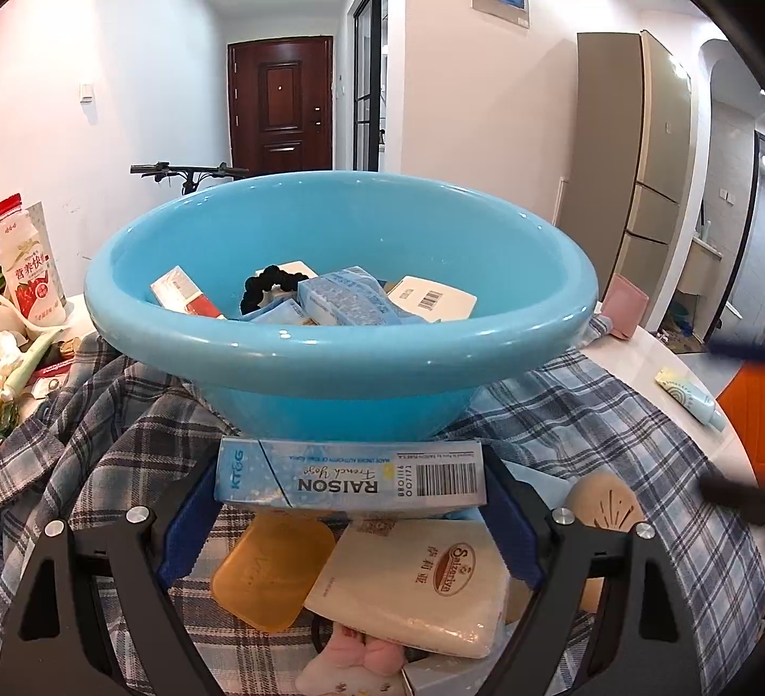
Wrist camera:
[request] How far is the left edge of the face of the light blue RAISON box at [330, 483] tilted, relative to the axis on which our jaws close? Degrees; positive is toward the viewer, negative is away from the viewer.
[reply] -1
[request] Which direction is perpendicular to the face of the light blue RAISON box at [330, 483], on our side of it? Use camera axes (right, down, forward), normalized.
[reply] [0.10, -0.44, -0.89]
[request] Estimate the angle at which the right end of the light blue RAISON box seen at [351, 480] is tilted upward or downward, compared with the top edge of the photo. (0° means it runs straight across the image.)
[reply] 2° down
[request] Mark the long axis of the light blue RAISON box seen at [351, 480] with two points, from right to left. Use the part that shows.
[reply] [487, 478] and [216, 468]
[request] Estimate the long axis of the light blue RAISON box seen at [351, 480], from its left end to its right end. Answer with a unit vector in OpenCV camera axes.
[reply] [0.99, 0.05, 0.11]
